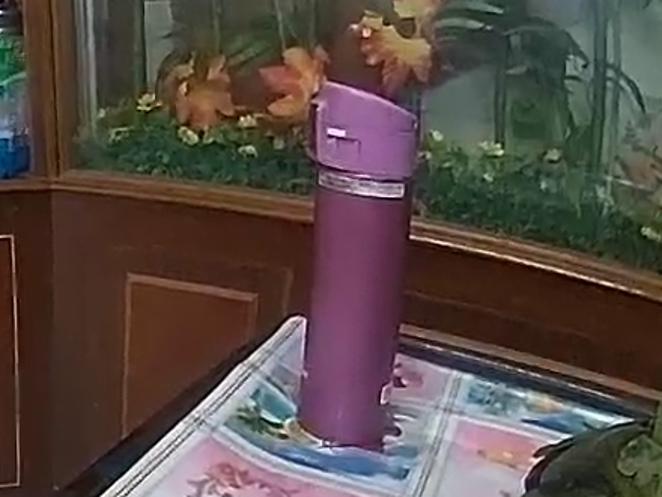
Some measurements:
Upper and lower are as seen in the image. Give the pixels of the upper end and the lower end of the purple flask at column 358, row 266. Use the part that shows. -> column 365, row 87 and column 339, row 445
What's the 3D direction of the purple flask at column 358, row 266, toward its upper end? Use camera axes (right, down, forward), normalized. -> [0.09, -0.97, -0.23]
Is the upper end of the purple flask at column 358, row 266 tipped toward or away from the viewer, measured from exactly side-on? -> Toward.
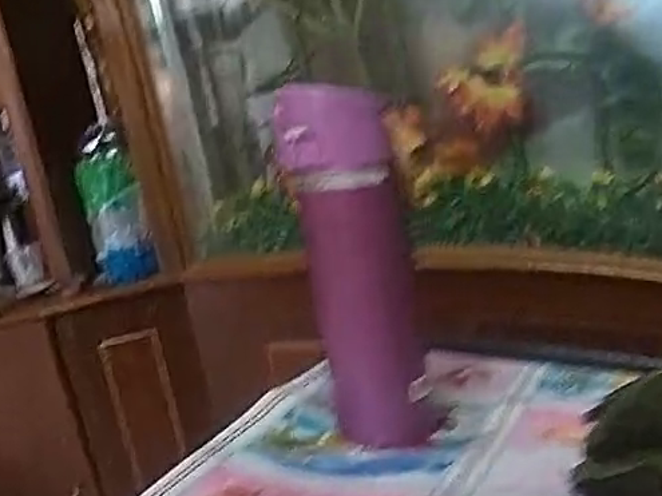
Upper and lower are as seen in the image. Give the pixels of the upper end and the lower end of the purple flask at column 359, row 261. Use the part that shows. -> column 322, row 80 and column 388, row 448
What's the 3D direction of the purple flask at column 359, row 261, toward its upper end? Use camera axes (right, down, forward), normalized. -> [-0.15, -0.98, -0.14]
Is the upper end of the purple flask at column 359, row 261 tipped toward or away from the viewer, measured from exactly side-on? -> Toward.
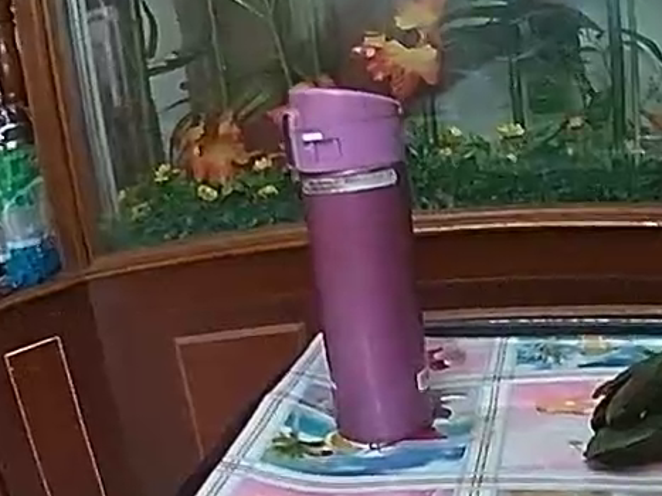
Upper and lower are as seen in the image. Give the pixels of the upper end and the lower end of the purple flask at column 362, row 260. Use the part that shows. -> column 336, row 78 and column 389, row 444
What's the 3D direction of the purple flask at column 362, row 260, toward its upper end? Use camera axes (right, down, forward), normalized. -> [-0.16, -0.97, -0.21]
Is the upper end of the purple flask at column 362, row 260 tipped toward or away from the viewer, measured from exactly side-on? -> Toward.
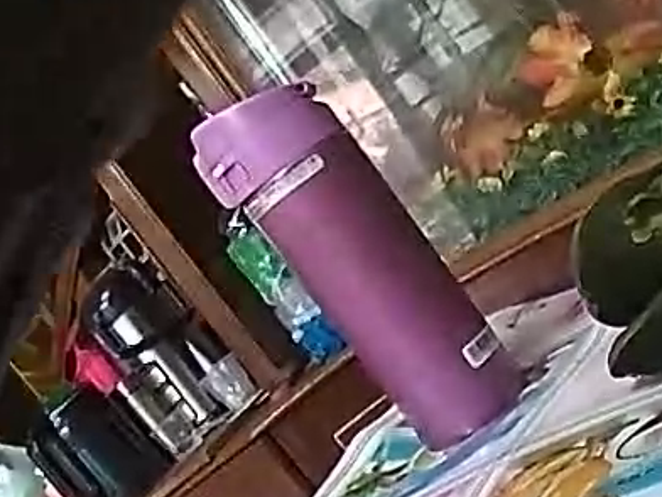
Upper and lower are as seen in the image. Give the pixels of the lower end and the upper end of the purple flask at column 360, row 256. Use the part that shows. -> column 489, row 423 and column 234, row 95
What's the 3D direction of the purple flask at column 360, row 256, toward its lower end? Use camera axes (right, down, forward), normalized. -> [0.61, 0.79, 0.01]
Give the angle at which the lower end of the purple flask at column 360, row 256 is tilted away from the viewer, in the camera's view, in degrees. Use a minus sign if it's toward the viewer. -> 2
